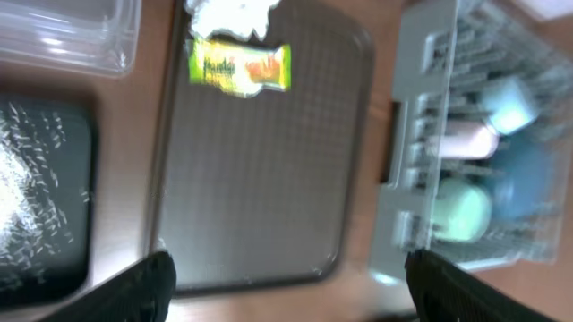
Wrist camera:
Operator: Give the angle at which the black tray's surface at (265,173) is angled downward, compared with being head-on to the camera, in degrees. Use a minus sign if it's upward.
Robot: 8
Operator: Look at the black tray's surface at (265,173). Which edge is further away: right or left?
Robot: The right edge
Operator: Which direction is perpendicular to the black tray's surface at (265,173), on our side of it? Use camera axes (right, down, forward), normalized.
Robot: x=0.47, y=0.08, z=-0.88
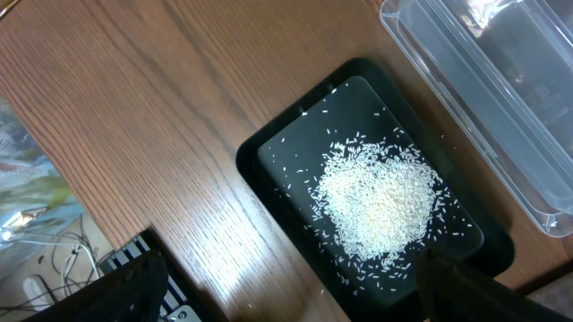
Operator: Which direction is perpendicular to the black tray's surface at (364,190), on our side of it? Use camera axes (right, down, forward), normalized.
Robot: x=-0.12, y=0.05, z=-0.99
